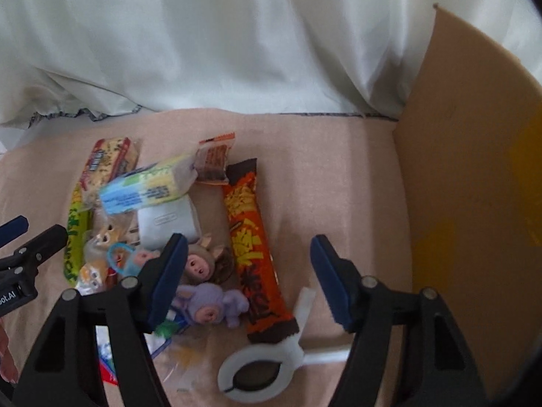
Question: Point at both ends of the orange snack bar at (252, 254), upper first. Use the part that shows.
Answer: (233, 162) and (273, 343)

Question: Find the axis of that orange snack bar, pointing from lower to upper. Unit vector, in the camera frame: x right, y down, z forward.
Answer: [-0.25, -0.83, 0.50]

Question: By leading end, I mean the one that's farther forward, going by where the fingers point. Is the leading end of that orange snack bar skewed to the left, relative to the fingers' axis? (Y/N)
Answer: Y

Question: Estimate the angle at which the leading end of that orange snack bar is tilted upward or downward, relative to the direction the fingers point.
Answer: 37 degrees upward

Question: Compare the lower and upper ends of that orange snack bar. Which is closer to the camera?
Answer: the lower end

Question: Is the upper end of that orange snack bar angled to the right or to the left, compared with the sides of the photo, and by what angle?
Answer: 13 degrees to the left

